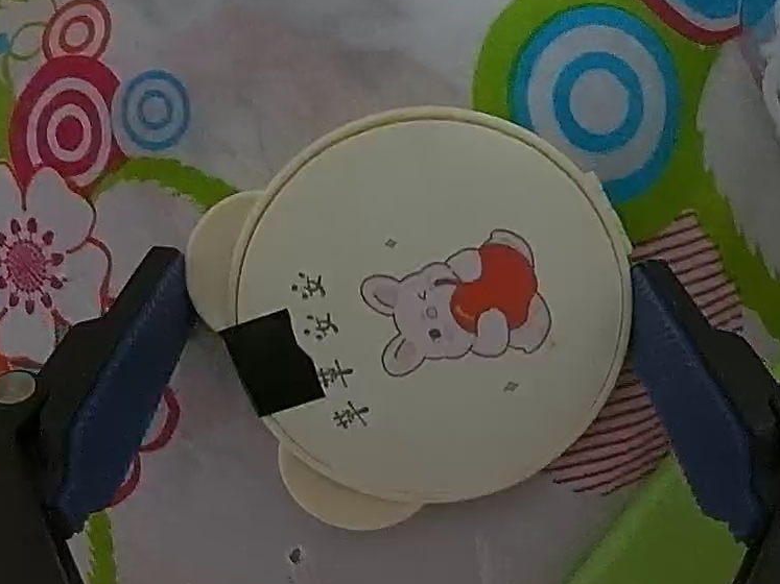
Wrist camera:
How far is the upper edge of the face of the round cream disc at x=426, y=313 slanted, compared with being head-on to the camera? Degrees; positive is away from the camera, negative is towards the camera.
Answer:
-5
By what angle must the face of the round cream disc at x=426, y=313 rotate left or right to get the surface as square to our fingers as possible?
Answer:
0 deg
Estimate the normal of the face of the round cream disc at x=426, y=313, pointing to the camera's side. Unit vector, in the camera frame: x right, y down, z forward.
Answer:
[-0.01, 0.05, -1.00]
